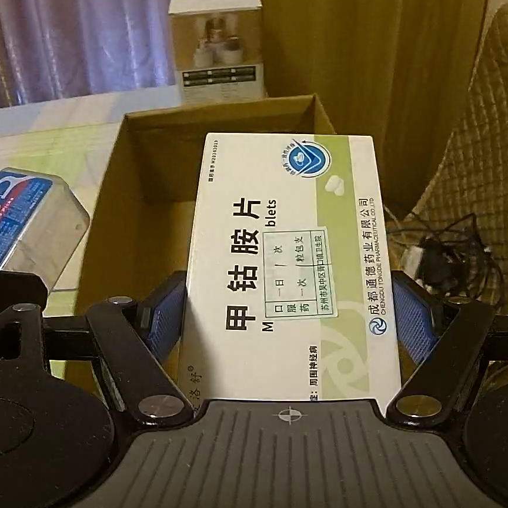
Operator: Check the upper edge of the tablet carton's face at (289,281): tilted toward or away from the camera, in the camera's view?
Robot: away
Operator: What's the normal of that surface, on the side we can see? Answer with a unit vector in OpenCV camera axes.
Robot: (-0.04, -0.45, -0.89)
